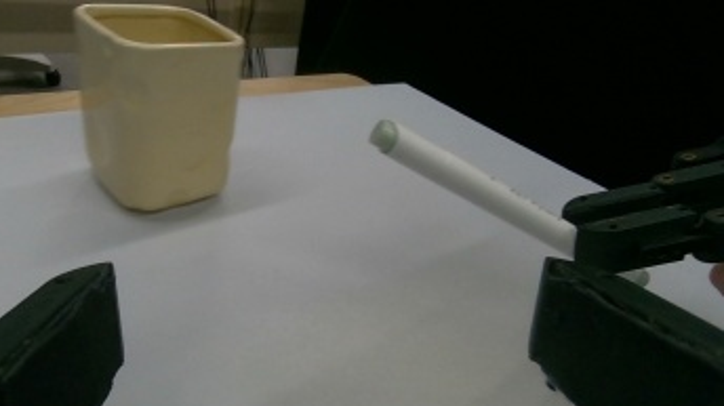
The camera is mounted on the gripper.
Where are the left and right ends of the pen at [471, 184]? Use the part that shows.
[373, 128] and [580, 247]
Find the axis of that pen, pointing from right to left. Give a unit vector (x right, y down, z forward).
(-0.82, -0.43, -0.37)
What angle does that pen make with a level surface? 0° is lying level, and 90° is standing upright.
19 degrees
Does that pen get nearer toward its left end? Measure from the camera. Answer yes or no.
yes
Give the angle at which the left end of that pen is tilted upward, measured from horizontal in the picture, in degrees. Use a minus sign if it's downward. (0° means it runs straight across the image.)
30
